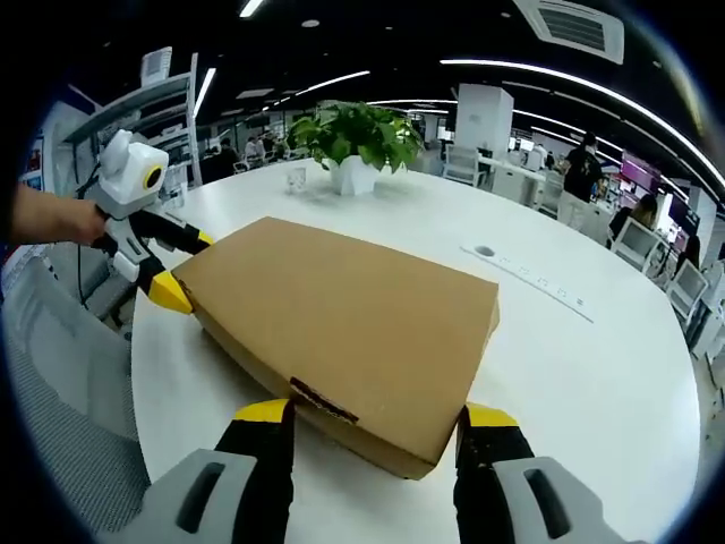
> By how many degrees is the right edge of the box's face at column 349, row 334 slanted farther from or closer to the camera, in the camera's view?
4° closer
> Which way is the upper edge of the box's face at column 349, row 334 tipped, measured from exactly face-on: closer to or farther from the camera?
farther
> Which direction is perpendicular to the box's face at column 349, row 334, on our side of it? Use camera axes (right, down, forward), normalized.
[-0.02, -0.83, -0.56]
